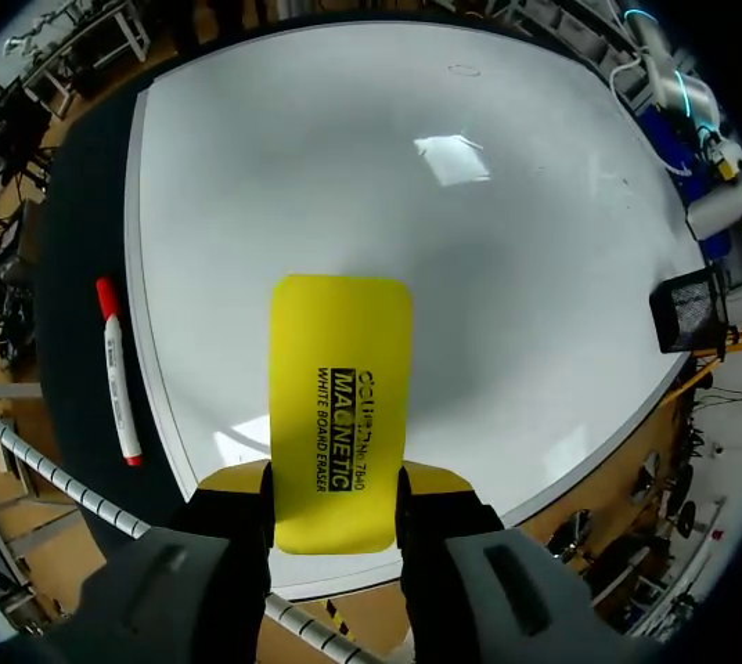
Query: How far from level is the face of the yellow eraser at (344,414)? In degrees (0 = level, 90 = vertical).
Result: 6°
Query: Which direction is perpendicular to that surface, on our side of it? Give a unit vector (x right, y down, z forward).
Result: (0.20, -0.07, -0.98)
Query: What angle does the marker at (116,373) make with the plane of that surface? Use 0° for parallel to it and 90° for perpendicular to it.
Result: 5°
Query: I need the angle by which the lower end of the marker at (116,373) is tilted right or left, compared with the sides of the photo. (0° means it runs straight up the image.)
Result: 8° right
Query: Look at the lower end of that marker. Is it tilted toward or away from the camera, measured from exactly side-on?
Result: Toward the camera
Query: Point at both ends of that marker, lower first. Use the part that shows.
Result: (136,466) and (110,277)
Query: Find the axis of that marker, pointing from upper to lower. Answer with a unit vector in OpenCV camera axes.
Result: (0.24, 0.96, -0.11)
